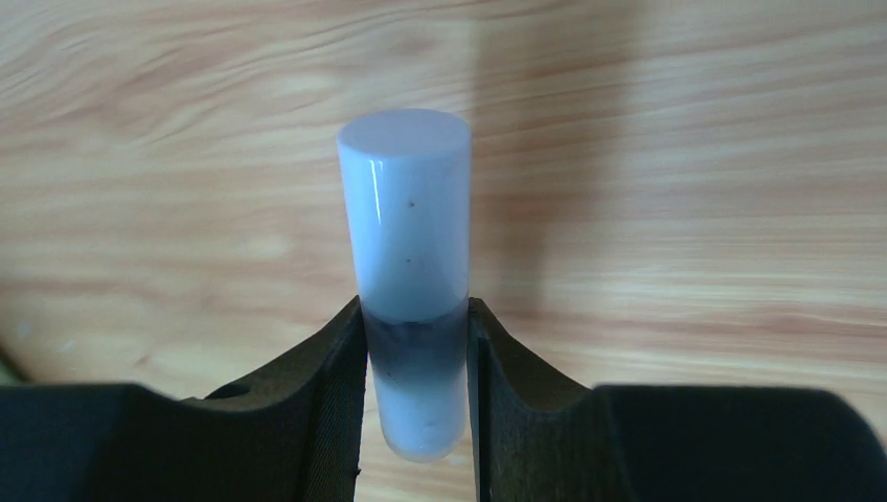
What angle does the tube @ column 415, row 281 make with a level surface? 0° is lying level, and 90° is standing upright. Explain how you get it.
Ends: lower column 425, row 461; upper column 406, row 109
Axis, upper to lower (right, down, forward): (0.01, 0.85, 0.52)
Up: (-0.28, 0.53, -0.80)
Result: 2 deg

